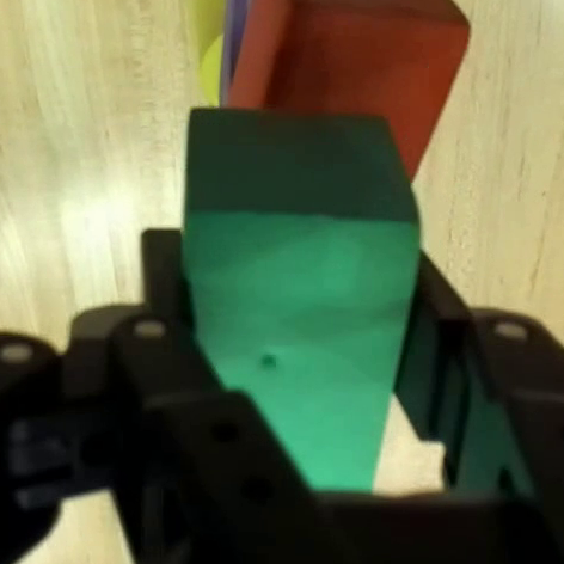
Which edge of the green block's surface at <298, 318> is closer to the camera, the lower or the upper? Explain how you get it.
Normal (right, down, forward): (0.09, 0.52, -0.85)
Result: upper

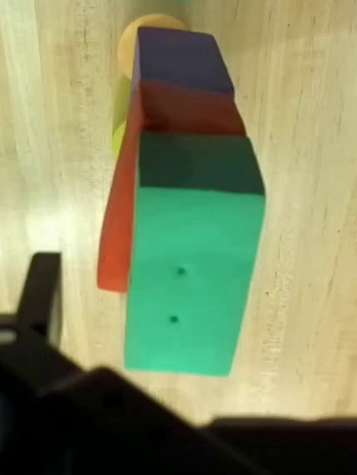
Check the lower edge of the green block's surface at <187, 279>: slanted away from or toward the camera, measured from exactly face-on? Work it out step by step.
Normal (right, down, forward): (0.07, 0.58, -0.81)
Result: away

